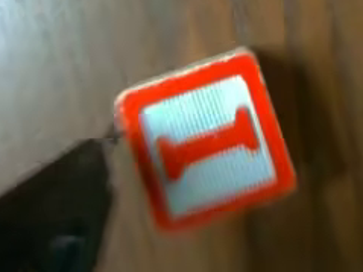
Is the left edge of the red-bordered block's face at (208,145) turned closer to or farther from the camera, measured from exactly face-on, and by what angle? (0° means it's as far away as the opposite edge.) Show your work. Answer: Normal (right, down, forward): x=-0.08, y=0.15, z=-0.99
Result: Farther by 1°
